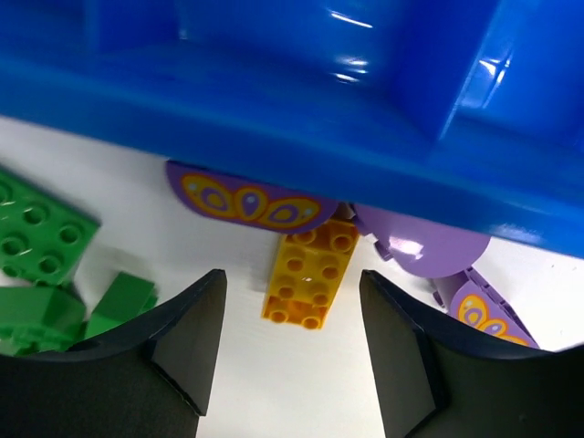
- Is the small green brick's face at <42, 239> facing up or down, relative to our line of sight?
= Down
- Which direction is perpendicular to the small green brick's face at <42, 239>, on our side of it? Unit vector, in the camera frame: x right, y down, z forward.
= (0.23, 0.17, -0.96)
